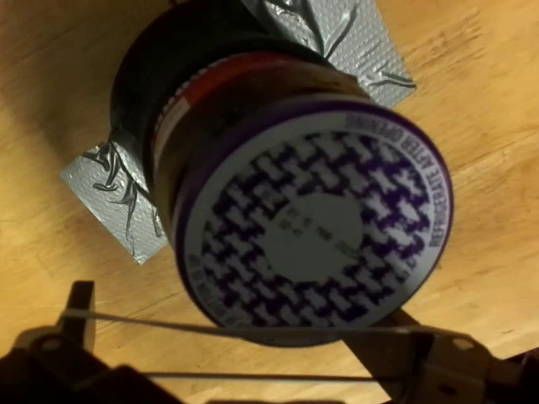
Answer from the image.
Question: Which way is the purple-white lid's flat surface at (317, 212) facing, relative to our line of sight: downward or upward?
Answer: Downward

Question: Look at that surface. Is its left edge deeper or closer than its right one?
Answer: Closer

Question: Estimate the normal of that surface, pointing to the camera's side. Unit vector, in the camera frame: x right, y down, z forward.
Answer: [0.23, 0.36, -0.90]

